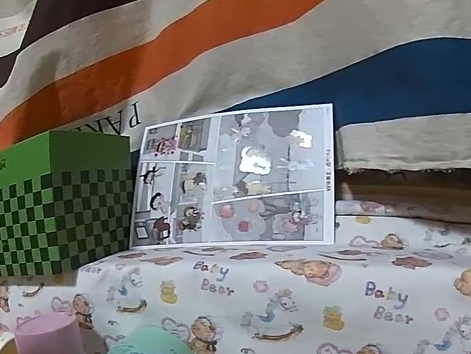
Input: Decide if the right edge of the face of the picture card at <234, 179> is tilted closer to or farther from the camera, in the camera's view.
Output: closer
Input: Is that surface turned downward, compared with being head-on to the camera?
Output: no
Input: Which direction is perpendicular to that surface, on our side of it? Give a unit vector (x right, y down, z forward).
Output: x=-0.28, y=-0.37, z=-0.89
